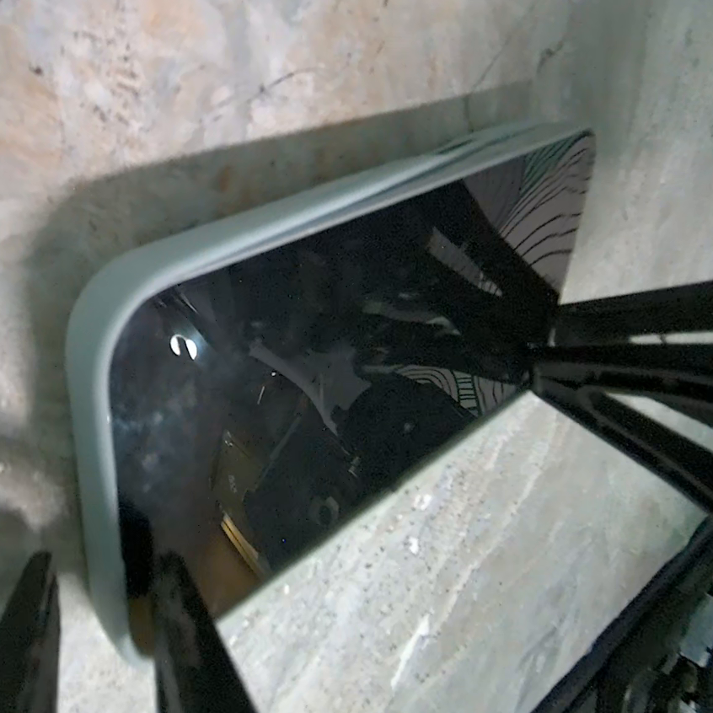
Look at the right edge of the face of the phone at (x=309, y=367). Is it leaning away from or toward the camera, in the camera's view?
away

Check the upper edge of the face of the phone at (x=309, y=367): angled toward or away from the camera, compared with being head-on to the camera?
toward

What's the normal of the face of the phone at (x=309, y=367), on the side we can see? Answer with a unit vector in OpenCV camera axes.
[0.79, 0.30, -0.53]

